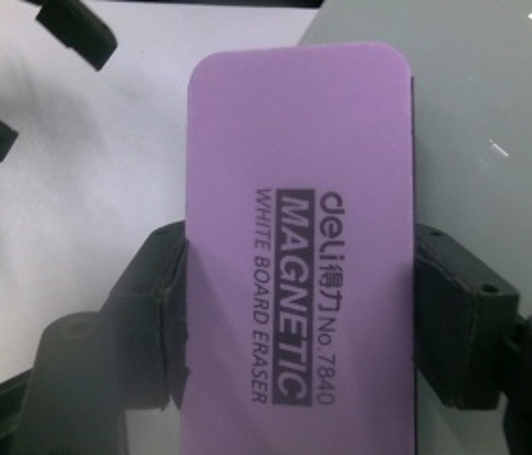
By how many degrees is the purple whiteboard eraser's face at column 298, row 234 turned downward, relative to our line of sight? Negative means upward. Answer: 2
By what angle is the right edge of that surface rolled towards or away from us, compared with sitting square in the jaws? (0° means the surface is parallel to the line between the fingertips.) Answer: towards us by 9 degrees
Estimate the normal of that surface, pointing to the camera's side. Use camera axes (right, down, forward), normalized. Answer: [-0.12, 0.01, -0.99]
